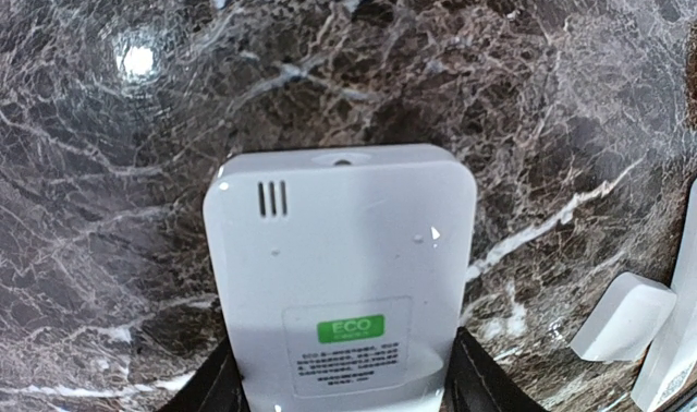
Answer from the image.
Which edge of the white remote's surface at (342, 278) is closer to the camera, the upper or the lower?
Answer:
upper
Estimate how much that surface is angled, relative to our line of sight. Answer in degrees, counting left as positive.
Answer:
-7
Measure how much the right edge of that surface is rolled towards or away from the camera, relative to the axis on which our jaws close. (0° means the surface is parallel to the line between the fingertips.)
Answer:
6 degrees away
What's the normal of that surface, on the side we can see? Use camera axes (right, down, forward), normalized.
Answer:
x=0.12, y=0.37, z=-0.92
